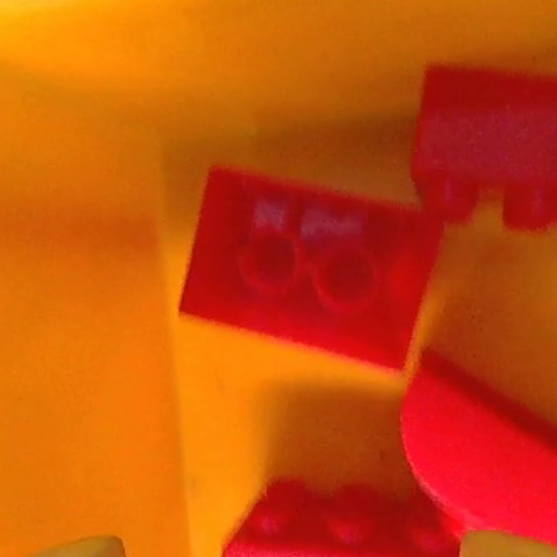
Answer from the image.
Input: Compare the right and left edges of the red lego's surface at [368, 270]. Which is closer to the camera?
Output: right
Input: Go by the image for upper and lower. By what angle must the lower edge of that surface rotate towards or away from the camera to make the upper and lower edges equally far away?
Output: turn it towards the camera by 3°
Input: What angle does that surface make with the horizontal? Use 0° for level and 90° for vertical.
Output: 6°
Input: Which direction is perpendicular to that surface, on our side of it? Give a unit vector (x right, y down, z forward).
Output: [-0.33, 0.06, -0.94]
